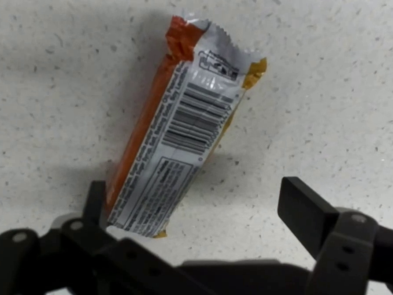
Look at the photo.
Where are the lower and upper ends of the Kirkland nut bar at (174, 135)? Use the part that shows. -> (123, 231) and (229, 30)
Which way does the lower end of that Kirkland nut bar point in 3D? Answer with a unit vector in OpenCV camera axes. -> (-0.47, 0.84, 0.29)
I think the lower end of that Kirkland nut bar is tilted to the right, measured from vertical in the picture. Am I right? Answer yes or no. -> no
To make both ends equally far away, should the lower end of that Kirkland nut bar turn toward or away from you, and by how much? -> turn it 19° toward me
